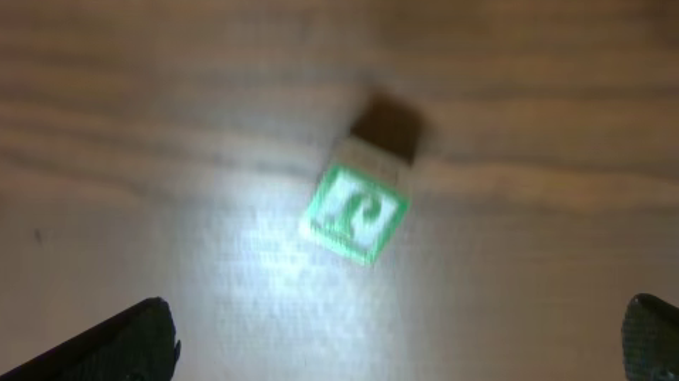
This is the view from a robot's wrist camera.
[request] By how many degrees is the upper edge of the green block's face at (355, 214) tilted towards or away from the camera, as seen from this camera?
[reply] 28° towards
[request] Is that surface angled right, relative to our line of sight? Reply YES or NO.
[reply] NO
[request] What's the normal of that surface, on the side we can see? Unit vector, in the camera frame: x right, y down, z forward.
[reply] x=-0.16, y=0.42, z=-0.89
